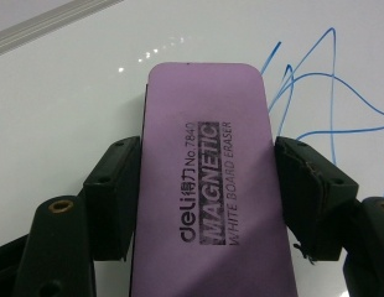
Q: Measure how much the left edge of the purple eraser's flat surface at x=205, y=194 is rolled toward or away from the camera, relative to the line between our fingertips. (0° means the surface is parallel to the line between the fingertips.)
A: 0°
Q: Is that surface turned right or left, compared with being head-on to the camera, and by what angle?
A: 5° right
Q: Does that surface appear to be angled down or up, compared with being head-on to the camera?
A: up
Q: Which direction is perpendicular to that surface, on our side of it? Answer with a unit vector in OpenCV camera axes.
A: [0.04, -0.43, -0.90]
